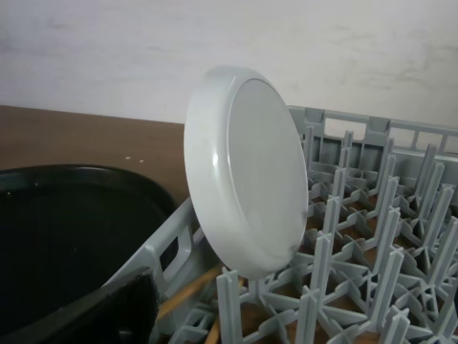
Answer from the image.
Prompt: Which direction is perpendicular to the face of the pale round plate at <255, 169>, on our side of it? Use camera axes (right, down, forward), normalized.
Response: (0.84, -0.16, -0.52)

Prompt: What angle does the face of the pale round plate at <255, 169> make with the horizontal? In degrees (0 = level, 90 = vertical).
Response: 70 deg

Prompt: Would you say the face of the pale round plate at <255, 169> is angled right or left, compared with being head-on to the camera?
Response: Right

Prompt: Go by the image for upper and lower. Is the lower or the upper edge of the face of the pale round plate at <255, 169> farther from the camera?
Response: The upper edge

